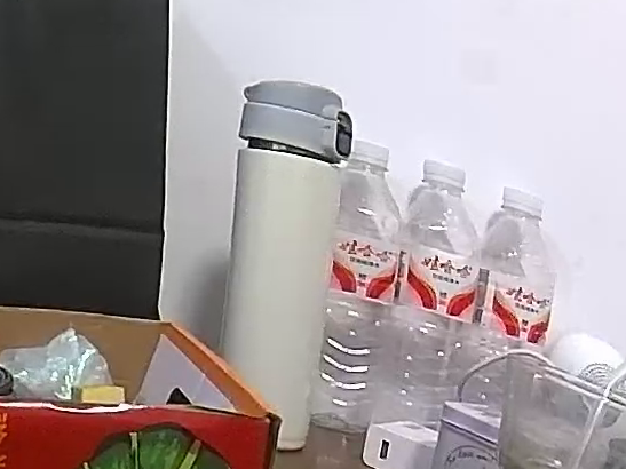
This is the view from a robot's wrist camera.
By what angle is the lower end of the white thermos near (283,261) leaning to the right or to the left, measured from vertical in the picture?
5 degrees left
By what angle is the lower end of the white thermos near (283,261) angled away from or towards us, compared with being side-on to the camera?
2 degrees away
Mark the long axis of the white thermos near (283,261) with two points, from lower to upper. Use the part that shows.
(260,444) and (294,80)
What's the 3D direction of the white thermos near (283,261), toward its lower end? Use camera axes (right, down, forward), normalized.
(-0.15, 0.99, -0.01)
